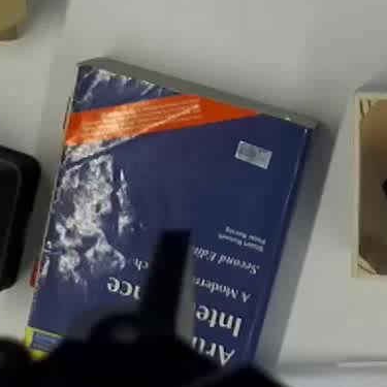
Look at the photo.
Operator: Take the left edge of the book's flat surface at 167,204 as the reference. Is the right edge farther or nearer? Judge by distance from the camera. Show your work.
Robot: Normal (right, down, forward): [-0.28, 0.17, -0.94]
Result: Nearer.
